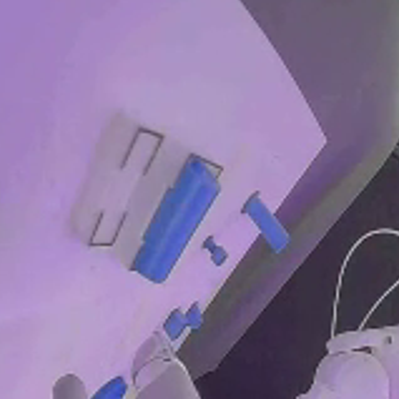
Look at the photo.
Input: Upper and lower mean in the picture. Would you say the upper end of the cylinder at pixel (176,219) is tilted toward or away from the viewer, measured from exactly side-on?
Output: toward the viewer
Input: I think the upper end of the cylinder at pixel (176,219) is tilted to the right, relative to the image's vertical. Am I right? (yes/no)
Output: yes
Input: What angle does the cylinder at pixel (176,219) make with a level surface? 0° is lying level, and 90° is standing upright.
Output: 1 degree
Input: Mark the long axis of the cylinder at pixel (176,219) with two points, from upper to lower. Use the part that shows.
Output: (211,162) and (143,277)
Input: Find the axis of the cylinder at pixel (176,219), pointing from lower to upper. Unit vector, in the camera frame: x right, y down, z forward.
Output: (0.58, -0.77, -0.25)
